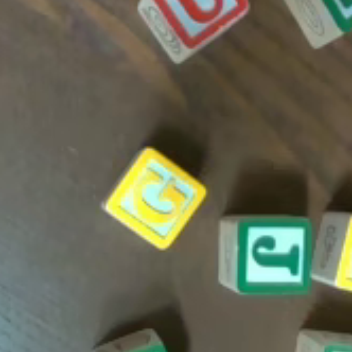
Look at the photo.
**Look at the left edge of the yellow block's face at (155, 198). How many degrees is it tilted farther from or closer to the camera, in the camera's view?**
8° closer to the camera

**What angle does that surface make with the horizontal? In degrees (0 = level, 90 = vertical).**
1°

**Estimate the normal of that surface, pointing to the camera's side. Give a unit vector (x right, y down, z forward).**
(0.18, -0.01, -0.98)

